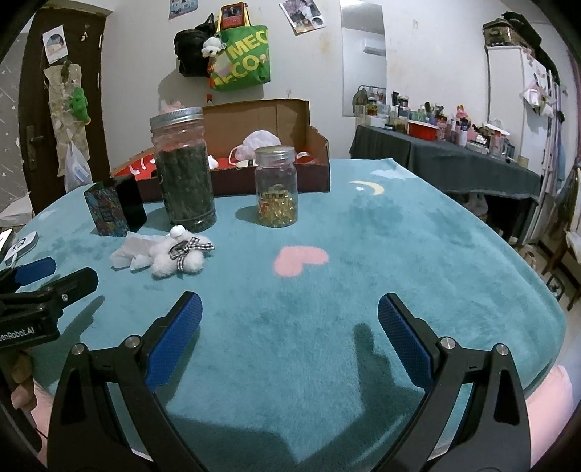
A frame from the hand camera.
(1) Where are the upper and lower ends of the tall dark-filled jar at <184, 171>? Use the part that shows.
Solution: <178, 109> and <195, 233>
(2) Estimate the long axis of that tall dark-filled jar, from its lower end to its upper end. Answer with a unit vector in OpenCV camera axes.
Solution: [0.01, -0.86, -0.50]
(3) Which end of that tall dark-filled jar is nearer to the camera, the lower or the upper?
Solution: upper
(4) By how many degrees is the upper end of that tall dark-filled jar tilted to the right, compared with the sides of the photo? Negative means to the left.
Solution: -8
